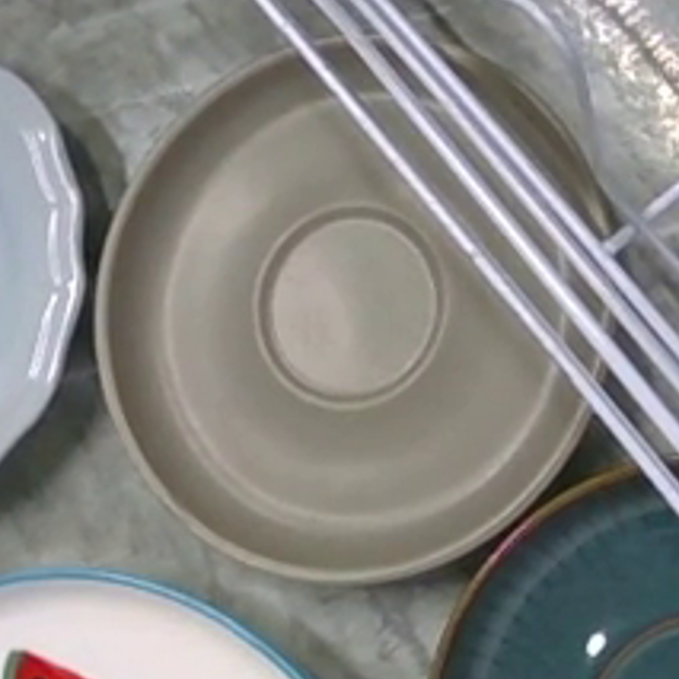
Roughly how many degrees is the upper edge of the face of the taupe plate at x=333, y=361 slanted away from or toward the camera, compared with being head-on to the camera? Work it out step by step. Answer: Normal (right, down, forward): (-0.34, -0.11, -0.94)
Result: 6° away
